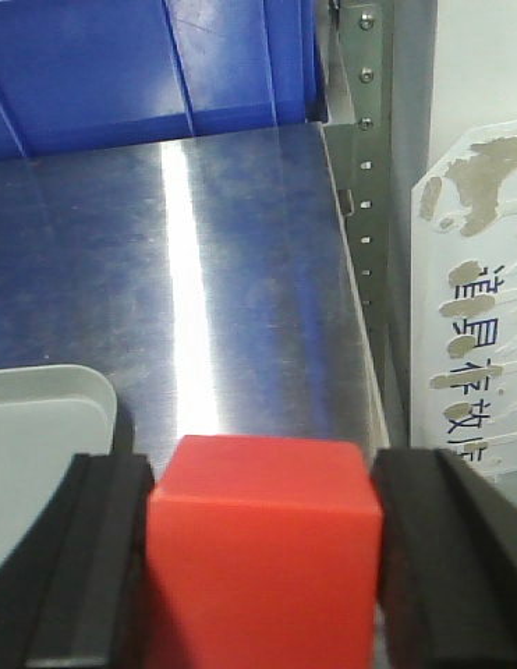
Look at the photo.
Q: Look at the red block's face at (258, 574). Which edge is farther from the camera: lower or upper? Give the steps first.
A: Normal (right, down, forward): (0.02, 0.19, -0.98)
Result: lower
